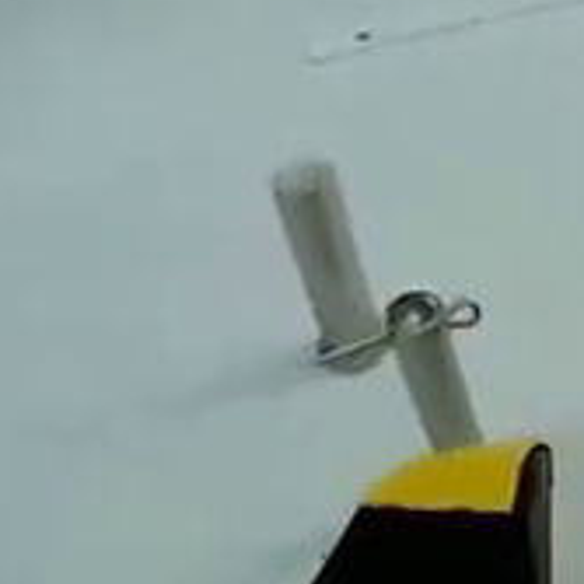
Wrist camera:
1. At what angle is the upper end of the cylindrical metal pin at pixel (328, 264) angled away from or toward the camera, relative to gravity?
Away by 1°
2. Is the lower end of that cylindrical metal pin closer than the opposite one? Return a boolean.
False
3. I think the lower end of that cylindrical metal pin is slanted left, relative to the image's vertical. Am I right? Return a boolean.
False
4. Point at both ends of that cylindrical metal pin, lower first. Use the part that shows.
(364, 365) and (298, 161)
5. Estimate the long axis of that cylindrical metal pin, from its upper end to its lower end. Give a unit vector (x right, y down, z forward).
x=0.29, y=0.76, z=0.59
